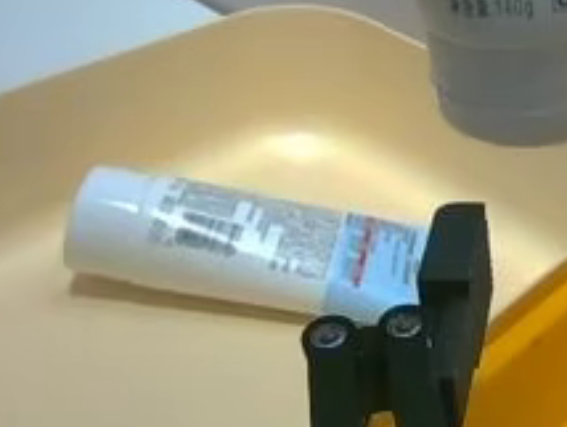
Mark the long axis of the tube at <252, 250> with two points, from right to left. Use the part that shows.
<419, 279> and <70, 217>
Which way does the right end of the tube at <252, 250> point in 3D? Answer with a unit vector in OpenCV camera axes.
x=0.98, y=0.21, z=-0.02
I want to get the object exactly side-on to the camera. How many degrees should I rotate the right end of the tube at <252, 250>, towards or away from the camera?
turn it away from the camera by 2 deg
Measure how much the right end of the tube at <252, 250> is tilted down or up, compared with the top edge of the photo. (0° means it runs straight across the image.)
down by 10 deg
